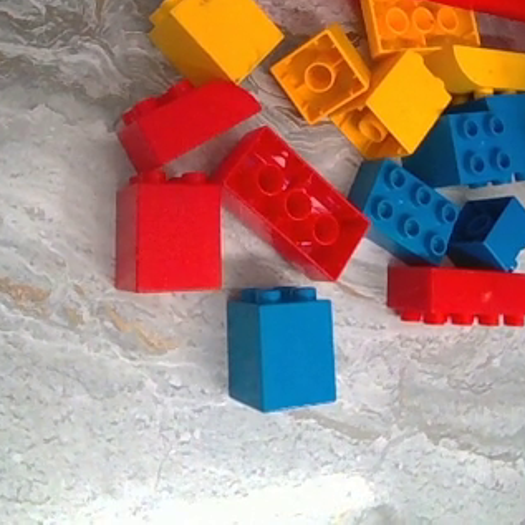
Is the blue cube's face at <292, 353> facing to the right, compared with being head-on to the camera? Yes.
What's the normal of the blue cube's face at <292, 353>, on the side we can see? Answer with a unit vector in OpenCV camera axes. x=0.41, y=0.00, z=-0.91
